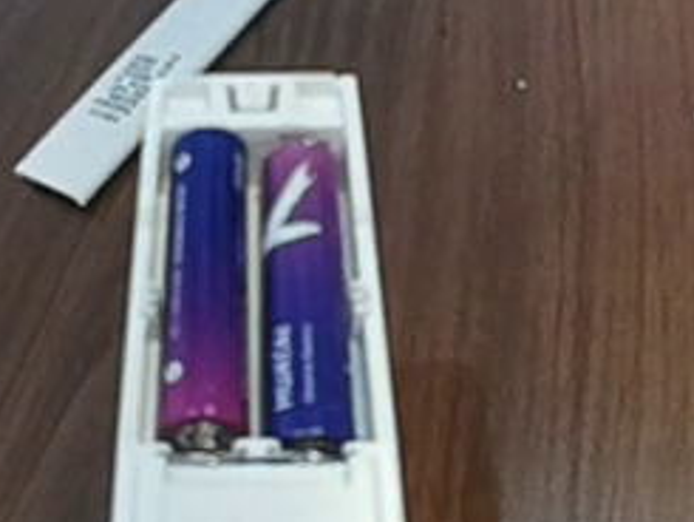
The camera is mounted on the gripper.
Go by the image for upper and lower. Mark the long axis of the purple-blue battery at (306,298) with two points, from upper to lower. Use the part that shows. (301,142) and (311,453)
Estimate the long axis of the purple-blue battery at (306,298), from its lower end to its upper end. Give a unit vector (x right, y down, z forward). (-0.06, -0.79, 0.61)
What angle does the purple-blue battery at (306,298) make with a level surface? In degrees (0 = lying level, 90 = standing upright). 0 deg
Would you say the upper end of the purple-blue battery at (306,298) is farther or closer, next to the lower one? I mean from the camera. farther
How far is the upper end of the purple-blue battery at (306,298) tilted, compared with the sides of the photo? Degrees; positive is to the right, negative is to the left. -2
